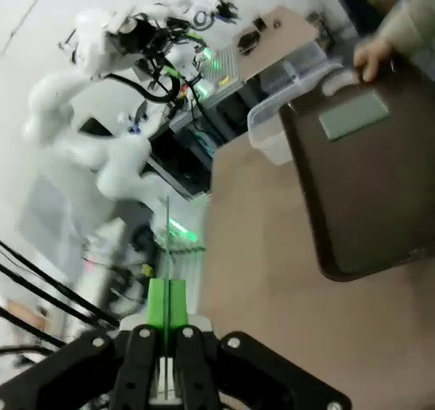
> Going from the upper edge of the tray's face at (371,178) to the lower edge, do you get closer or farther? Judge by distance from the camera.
Closer.
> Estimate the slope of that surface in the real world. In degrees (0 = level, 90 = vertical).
6 degrees.
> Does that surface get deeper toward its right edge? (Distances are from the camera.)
No.
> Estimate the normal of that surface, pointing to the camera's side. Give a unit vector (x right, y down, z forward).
[-0.51, -0.58, -0.63]
